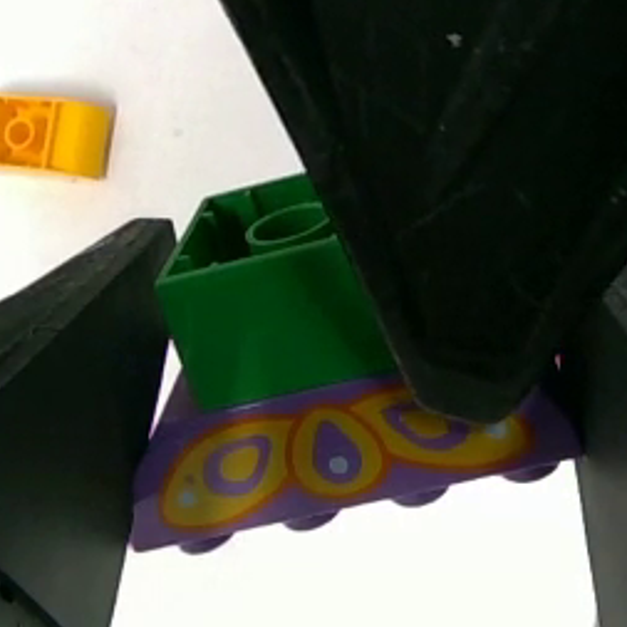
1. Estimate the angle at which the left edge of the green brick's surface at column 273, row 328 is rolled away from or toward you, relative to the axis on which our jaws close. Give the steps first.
Normal (right, down, forward): (-0.06, 0.43, -0.90)
Line between the fingertips: (1.00, 0.02, -0.09)
Result: Toward by 2 degrees.
